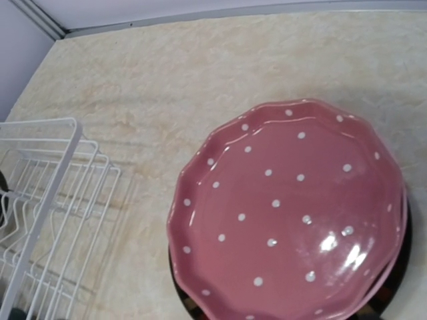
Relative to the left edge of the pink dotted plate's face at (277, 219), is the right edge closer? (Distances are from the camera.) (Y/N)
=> Y
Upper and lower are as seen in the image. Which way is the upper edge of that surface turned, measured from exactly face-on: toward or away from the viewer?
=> away from the viewer
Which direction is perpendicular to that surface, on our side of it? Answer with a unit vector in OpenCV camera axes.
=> (-0.50, -0.43, -0.75)
